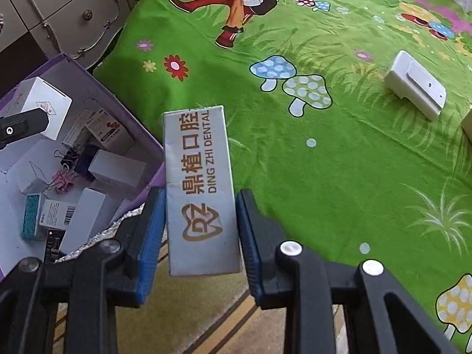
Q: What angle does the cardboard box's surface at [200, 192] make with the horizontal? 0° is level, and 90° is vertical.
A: 8 deg
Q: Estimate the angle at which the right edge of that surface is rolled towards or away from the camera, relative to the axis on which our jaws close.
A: Towards by 6 deg
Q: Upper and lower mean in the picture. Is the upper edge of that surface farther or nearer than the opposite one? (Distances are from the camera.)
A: Farther
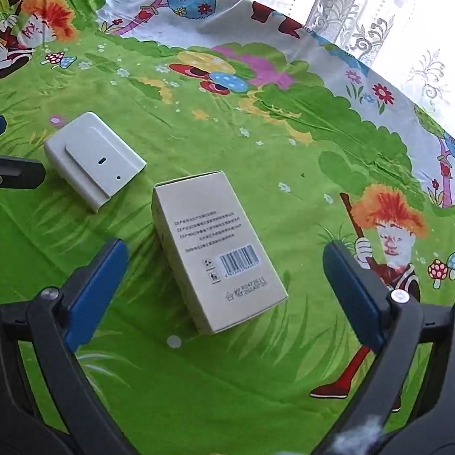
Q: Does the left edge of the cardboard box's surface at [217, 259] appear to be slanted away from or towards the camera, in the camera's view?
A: Towards
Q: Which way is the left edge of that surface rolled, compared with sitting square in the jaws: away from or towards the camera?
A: Towards
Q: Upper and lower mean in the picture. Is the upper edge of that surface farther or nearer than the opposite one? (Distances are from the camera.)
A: Farther
